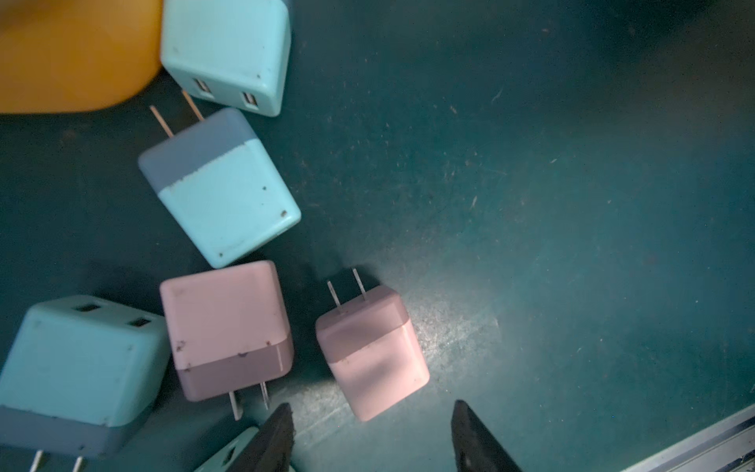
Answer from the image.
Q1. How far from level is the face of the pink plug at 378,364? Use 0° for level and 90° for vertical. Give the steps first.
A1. Normal (right, down, forward): [0.27, 0.06, -0.96]
Up: [0.24, 0.02, -0.97]
Result: 3°

